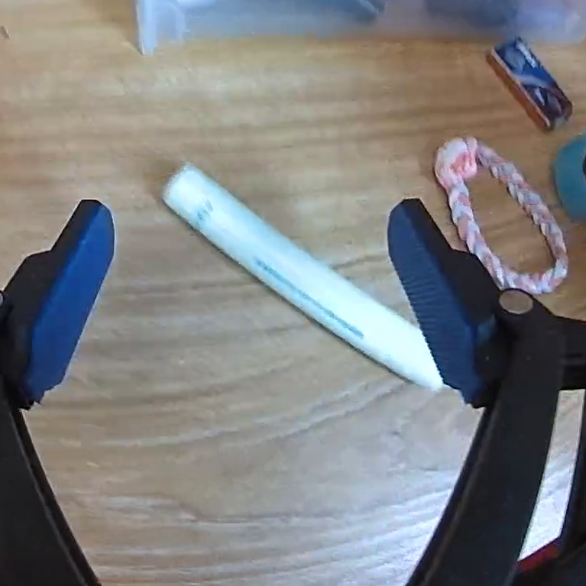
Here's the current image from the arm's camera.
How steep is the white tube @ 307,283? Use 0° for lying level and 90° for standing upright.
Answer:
1 degree
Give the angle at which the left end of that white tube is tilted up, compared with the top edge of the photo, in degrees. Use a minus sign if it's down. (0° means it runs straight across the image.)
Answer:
36
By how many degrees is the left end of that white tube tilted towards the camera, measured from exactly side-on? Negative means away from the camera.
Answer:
2
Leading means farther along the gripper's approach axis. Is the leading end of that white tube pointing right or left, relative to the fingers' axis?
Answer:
left
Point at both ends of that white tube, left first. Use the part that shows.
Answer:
172,177 and 447,379
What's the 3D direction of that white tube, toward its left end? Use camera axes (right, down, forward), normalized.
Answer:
[-0.79, -0.61, -0.01]
